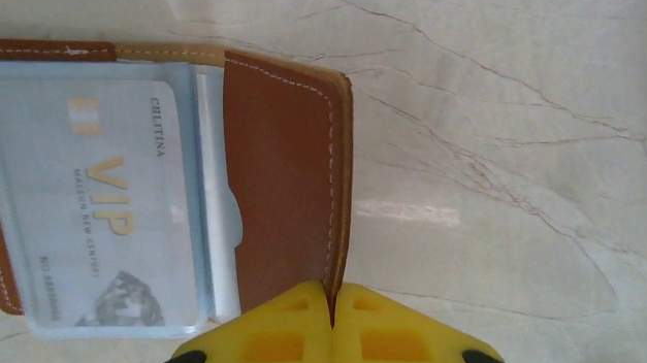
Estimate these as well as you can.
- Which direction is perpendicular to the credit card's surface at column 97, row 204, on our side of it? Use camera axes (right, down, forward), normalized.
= (-0.04, 0.35, -0.94)
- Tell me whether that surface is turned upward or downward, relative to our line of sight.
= Downward.
